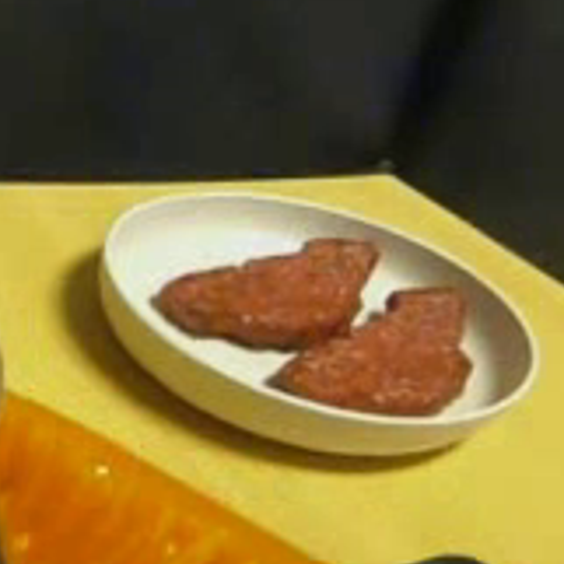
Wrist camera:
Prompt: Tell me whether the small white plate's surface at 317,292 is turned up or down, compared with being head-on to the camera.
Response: up

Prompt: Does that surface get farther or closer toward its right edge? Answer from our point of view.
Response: farther

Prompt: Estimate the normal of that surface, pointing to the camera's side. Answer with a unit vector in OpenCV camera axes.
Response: (0.31, -0.82, -0.48)

